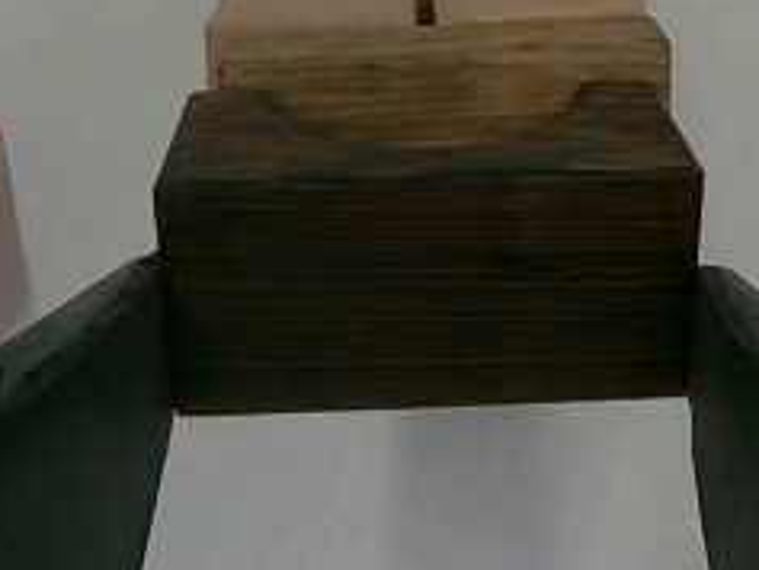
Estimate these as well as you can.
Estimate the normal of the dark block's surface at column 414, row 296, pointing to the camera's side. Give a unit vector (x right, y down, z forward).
[-0.05, 0.45, -0.89]

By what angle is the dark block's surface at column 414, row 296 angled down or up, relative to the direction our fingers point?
up by 30°

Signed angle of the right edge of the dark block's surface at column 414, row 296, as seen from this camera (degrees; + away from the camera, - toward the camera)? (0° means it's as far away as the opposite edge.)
-2

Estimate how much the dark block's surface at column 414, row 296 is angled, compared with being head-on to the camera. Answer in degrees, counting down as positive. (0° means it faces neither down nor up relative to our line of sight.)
27

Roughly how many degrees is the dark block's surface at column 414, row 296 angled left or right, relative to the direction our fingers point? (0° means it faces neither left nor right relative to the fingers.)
right by 2°

